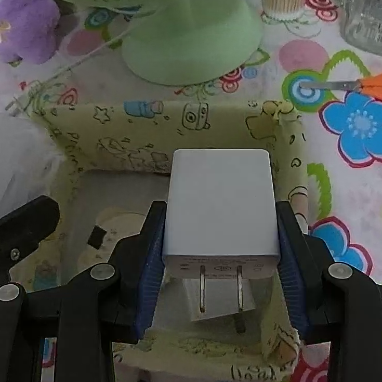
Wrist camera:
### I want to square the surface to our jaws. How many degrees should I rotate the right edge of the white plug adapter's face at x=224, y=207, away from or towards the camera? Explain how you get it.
Normal (right, down, forward): (-0.06, -0.51, -0.86)
Line between the fingertips: (1.00, 0.01, -0.09)
Result: 0 deg

